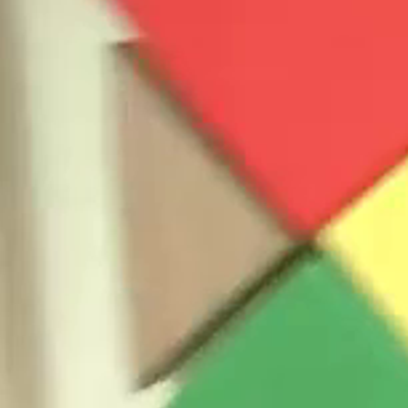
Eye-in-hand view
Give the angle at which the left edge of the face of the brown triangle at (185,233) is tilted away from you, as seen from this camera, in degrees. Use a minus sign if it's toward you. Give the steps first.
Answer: Normal (right, down, forward): (-0.59, 0.18, -0.79)
Result: 37
